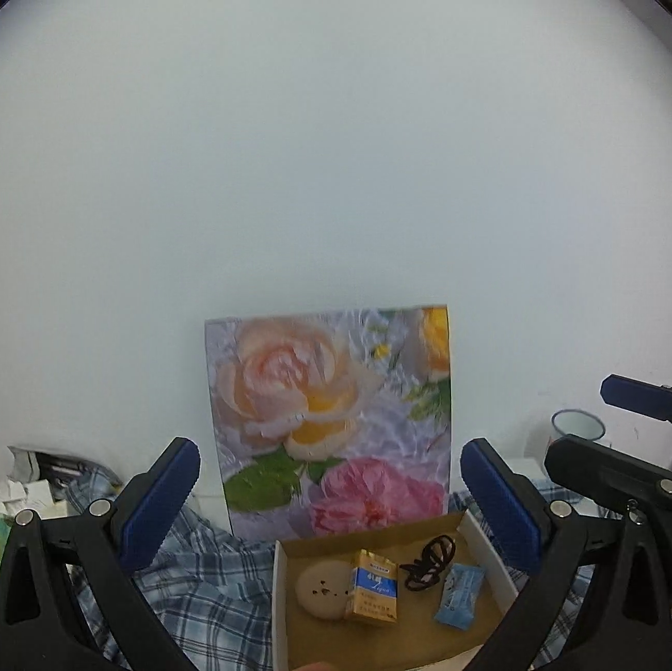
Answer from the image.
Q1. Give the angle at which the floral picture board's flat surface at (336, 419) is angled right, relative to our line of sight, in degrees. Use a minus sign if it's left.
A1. 2

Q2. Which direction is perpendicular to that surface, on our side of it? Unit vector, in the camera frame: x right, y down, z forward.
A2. x=0.04, y=-0.04, z=-1.00

